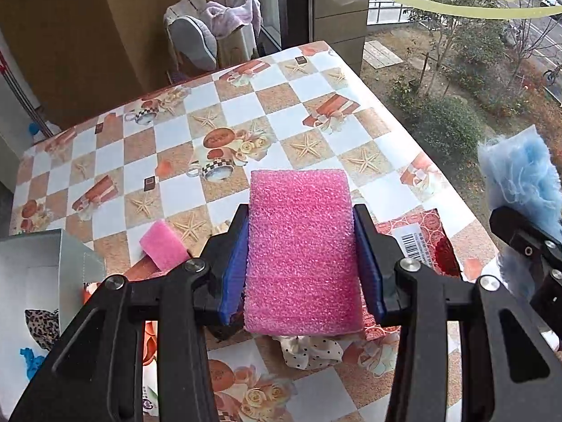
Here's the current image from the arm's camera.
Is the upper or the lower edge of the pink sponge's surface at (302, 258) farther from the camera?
Upper.
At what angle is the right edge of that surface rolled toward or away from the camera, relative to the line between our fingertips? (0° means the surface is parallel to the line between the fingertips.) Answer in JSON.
{"direction": "away", "degrees": 1}
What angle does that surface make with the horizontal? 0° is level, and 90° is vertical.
7°.
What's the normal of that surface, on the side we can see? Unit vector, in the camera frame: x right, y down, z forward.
x=-0.04, y=-0.32, z=-0.95
